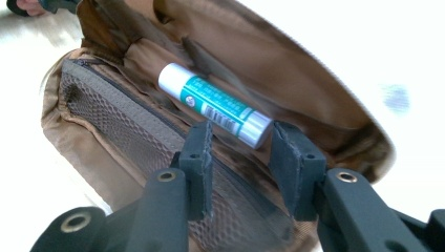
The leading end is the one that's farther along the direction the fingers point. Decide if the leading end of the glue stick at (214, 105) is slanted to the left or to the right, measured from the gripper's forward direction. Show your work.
Ends: left (161, 71); right (265, 138)
Axis, right to left (right, down, forward): [-0.74, -0.51, 0.45]
Fingers: [-0.01, -0.31, 0.95]
Result: left

